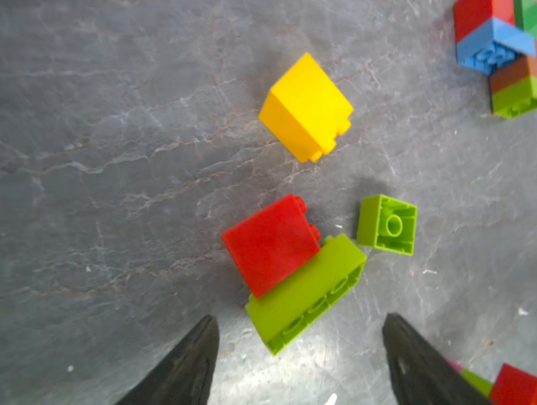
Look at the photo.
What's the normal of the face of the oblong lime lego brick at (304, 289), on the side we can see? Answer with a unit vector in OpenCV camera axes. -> x=-0.11, y=-0.62, z=-0.77
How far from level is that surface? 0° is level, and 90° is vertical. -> 39°
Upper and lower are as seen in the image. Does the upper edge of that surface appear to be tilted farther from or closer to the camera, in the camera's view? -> farther
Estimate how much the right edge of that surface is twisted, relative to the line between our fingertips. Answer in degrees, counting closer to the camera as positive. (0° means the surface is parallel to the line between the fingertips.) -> 0
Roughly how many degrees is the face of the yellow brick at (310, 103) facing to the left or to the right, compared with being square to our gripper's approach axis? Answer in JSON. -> {"direction": "right", "degrees": 24}
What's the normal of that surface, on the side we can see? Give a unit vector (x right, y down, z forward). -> x=0.23, y=-0.06, z=-0.97
